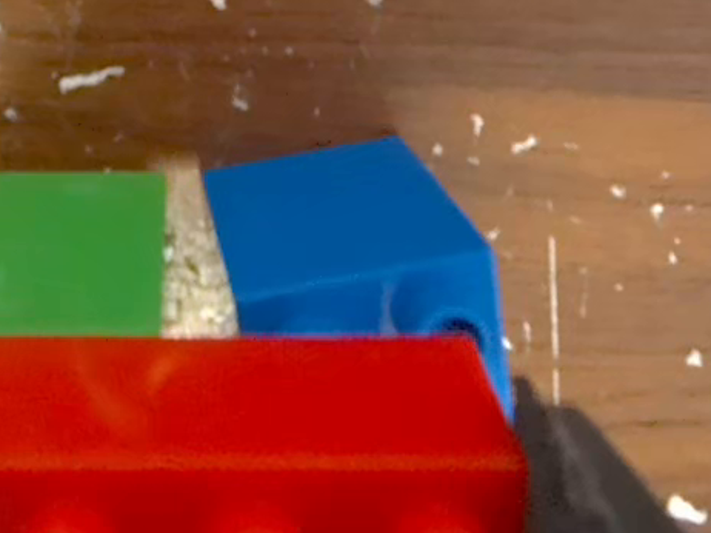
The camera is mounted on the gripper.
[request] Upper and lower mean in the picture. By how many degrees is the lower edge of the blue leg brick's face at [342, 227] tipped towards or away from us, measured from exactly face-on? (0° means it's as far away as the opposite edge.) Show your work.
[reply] Normal (right, down, forward): x=-0.10, y=-0.88, z=-0.47
Result: 64° towards
